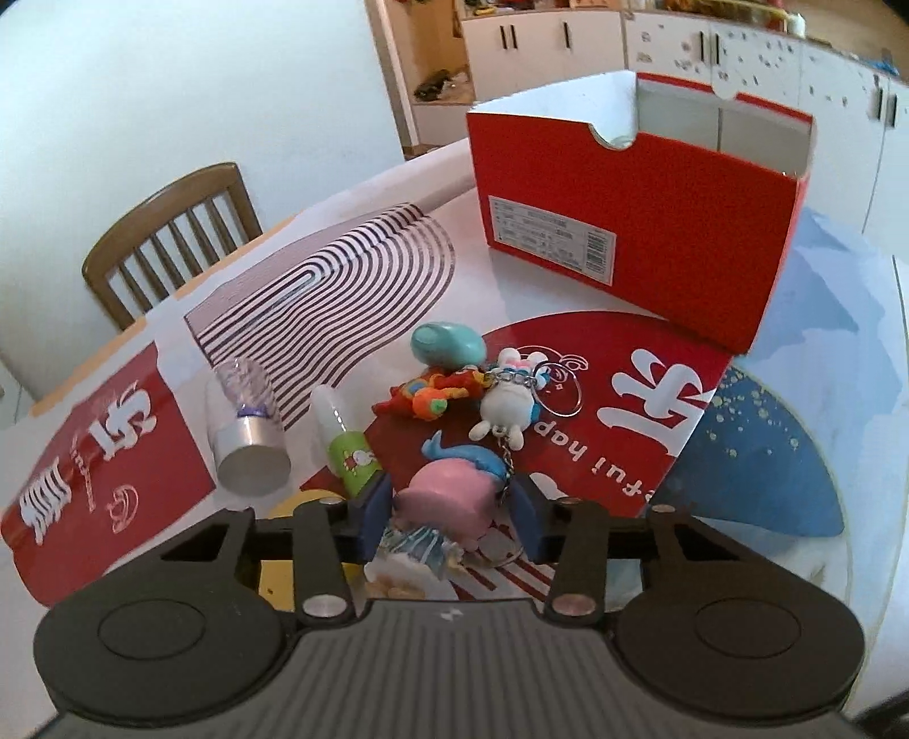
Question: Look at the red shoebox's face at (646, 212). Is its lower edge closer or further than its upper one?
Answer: further

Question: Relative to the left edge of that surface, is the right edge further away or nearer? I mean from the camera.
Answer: nearer

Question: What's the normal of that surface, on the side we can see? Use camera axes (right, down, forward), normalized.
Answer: [-0.71, 0.58, -0.40]

